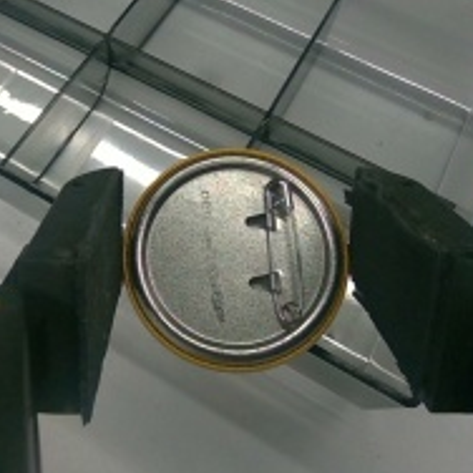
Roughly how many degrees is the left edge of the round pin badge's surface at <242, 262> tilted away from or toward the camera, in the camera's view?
3° toward

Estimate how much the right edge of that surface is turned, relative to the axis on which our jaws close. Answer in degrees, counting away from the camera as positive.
-3

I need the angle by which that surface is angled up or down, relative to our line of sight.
7° up

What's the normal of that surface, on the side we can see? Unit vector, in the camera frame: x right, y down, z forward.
(0.04, -0.17, -0.98)

